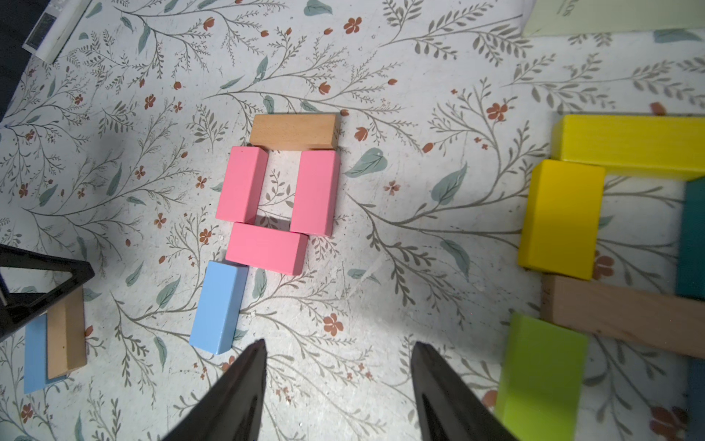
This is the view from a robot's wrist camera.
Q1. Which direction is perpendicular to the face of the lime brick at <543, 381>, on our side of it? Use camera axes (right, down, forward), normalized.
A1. [-0.24, -0.19, -0.95]

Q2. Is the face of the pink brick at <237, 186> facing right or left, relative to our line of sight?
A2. left

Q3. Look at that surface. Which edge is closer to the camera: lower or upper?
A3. lower

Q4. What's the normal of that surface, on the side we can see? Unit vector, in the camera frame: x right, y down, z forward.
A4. [-0.21, -0.17, -0.96]

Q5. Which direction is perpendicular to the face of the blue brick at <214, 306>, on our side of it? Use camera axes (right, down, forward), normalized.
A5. [-0.22, -0.20, -0.96]

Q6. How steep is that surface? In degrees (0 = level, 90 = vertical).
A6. 1 degree

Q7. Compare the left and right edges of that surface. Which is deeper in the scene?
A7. left

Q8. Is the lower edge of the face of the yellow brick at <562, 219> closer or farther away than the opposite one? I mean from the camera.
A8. closer

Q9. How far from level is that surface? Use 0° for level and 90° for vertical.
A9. 0 degrees

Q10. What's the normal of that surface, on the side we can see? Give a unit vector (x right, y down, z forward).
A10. [-0.23, -0.19, -0.95]

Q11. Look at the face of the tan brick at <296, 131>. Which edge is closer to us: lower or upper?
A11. lower

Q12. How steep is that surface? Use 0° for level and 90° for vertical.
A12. 2 degrees

